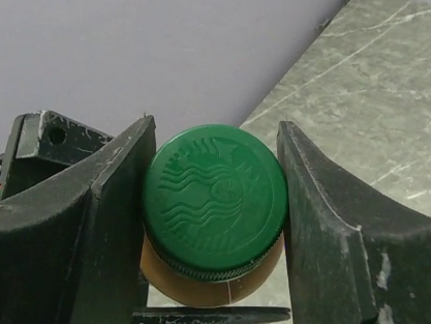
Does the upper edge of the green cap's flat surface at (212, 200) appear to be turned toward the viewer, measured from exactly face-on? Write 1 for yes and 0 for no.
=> 0
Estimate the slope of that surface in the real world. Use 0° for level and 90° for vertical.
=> 33°
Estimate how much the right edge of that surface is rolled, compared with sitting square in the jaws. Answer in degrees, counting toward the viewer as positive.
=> -2
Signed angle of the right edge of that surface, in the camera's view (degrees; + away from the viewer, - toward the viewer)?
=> -1
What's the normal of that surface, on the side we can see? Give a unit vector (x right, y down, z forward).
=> [-0.02, -0.23, -0.97]
